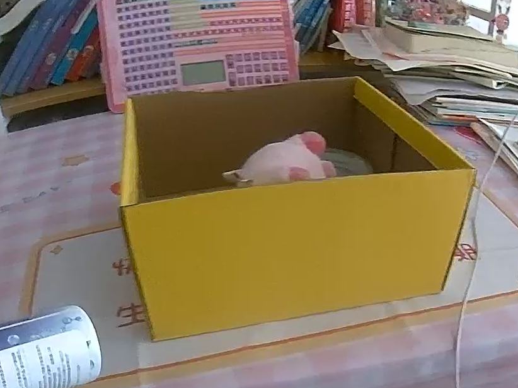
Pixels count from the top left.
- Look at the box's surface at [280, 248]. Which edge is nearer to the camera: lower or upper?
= the upper edge
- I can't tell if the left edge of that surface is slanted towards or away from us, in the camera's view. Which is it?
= towards us
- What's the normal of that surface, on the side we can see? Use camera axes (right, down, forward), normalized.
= [0.22, 0.51, -0.83]
